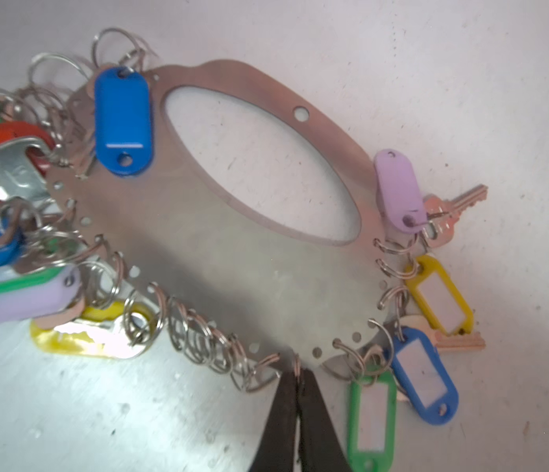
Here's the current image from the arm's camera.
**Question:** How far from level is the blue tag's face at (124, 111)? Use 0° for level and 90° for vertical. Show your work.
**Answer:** Normal (right, down, forward): x=0.15, y=-0.18, z=-0.97
Up: x=0.10, y=-0.13, z=-0.99
Result: 4 degrees.

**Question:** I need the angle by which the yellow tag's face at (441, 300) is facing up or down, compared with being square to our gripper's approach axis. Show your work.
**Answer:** Normal (right, down, forward): x=0.14, y=-0.09, z=-0.99
Fingers: x=0.05, y=-0.46, z=0.89
Result: 33 degrees up.

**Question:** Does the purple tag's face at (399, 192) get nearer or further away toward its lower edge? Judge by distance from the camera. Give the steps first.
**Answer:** Normal (right, down, forward): x=0.02, y=-0.27, z=-0.96
Result: Nearer.

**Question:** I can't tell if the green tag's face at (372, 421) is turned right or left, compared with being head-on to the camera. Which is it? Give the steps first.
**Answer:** Normal (right, down, forward): x=0.12, y=-0.12, z=-0.99
Result: Right.

